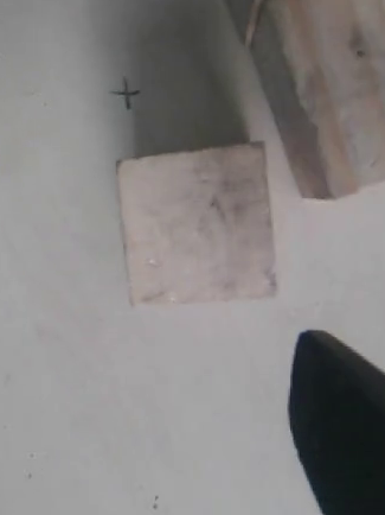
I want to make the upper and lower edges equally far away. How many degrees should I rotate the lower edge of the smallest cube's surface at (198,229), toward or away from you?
turn it toward me by 4 degrees
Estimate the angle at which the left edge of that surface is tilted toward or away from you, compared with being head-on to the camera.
away from me by 2 degrees
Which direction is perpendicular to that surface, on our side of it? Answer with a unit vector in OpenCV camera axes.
(-0.05, 0.11, -0.99)
